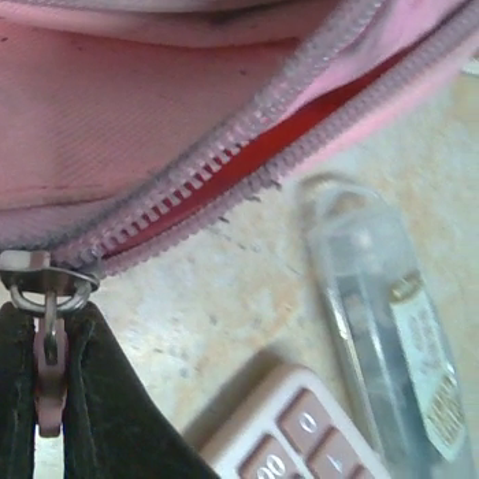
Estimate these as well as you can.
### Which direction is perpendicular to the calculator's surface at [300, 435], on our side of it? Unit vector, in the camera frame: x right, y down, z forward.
[0.64, -0.12, -0.76]

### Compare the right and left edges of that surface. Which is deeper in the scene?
The right edge.

